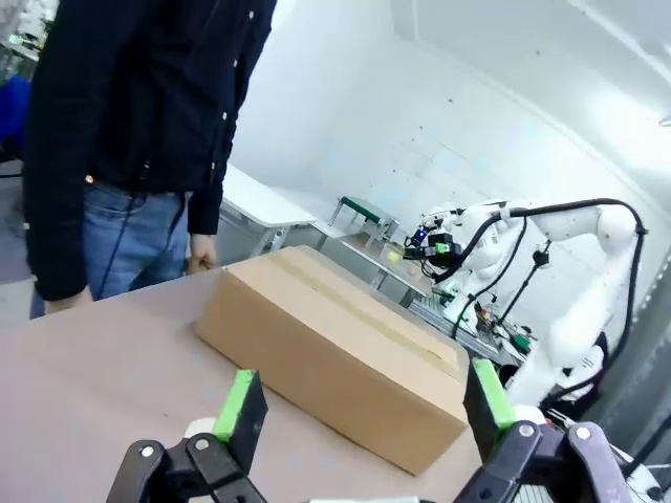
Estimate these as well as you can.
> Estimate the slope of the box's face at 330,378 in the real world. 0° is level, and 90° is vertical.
89°.
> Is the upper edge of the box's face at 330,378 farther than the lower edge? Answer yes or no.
No.
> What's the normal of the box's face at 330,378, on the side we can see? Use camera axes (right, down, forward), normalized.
[-0.23, 0.14, -0.96]
